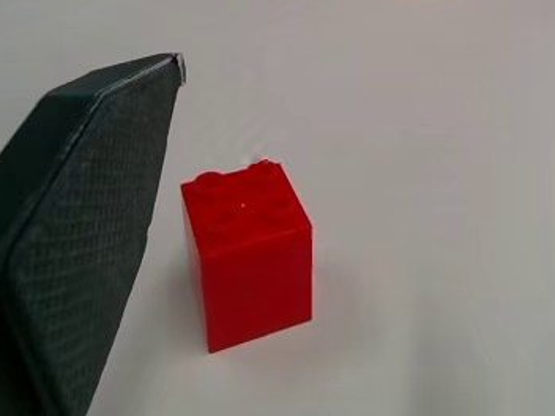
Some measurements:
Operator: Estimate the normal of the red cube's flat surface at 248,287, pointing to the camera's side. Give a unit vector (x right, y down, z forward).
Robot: [0.26, 0.60, -0.76]
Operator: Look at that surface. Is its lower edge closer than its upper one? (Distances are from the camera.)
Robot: no
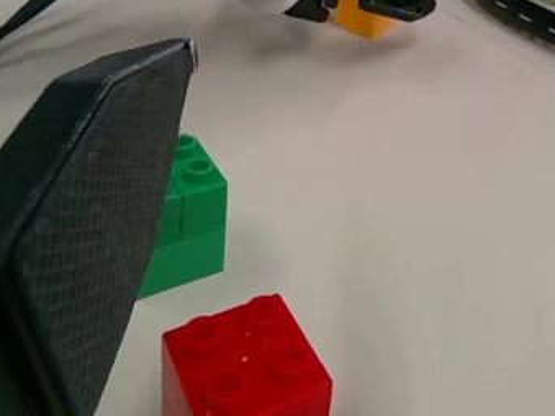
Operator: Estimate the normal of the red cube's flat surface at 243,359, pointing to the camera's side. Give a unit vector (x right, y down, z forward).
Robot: [0.06, -0.78, -0.63]
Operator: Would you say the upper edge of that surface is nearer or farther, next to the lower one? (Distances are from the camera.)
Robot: farther
